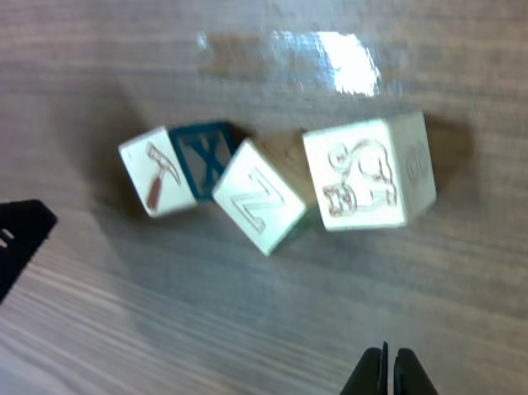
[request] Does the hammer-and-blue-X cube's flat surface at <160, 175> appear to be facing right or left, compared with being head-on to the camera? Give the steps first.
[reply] Normal (right, down, forward): (-0.62, 0.27, -0.74)
Result: Left.
